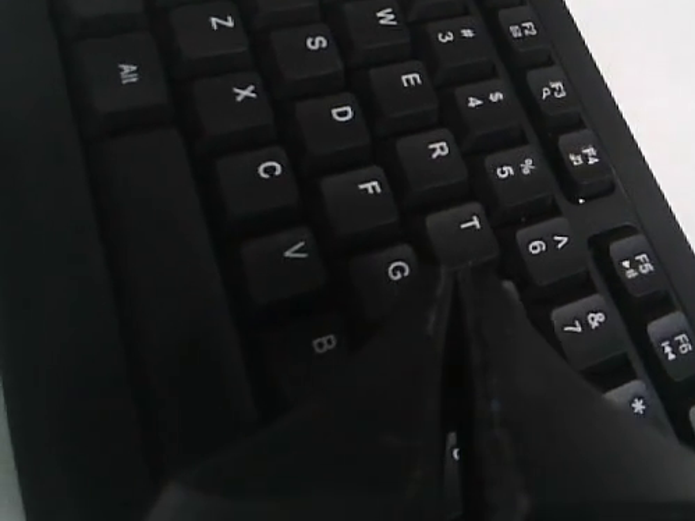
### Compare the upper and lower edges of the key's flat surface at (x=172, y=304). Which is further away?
The upper edge.

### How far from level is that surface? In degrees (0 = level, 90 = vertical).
2 degrees.

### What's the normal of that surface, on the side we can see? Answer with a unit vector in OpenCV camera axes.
x=0.10, y=-0.27, z=-0.96

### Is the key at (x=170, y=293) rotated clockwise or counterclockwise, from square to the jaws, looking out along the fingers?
Counterclockwise.

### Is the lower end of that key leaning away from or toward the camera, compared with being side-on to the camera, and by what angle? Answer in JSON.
{"direction": "toward", "degrees": 16}

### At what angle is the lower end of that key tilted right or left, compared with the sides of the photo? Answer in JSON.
{"direction": "right", "degrees": 14}

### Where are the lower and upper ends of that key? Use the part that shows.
(x=210, y=459) and (x=130, y=135)

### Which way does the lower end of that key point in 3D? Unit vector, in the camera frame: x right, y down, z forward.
x=0.32, y=0.92, z=-0.23

